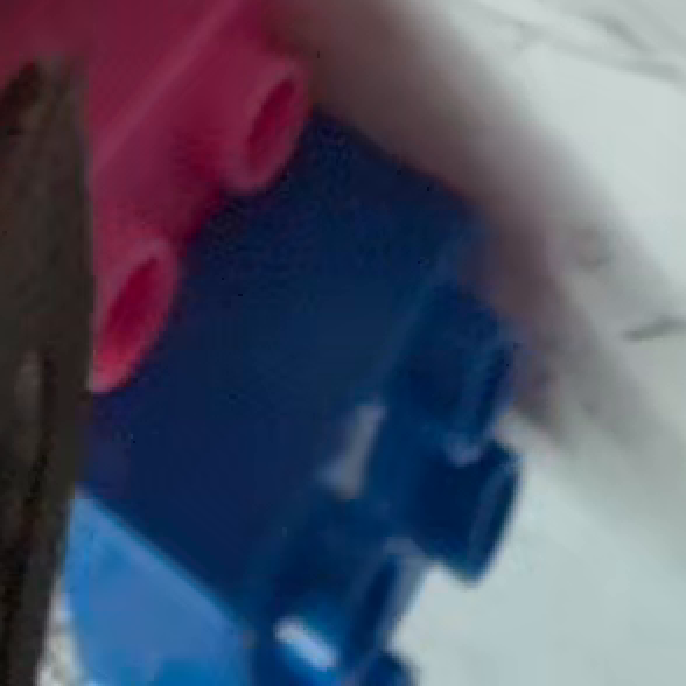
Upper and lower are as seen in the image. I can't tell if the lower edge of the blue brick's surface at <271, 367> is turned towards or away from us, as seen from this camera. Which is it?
towards
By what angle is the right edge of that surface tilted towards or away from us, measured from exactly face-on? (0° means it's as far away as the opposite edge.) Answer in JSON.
{"direction": "towards", "degrees": 5}
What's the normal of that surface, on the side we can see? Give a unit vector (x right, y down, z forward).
(-0.04, -0.49, -0.87)
